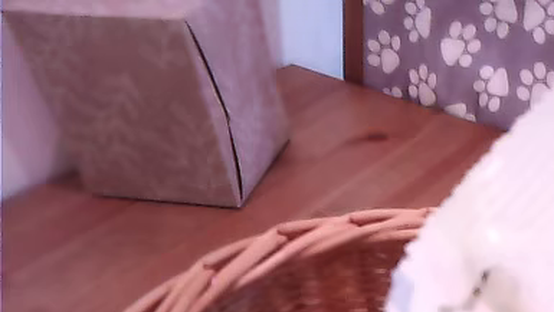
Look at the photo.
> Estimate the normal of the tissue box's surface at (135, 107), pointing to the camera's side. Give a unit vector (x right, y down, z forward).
x=-0.41, y=0.52, z=-0.75
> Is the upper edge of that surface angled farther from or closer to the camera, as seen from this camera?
Closer to the camera.
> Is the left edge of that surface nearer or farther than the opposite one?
Farther.
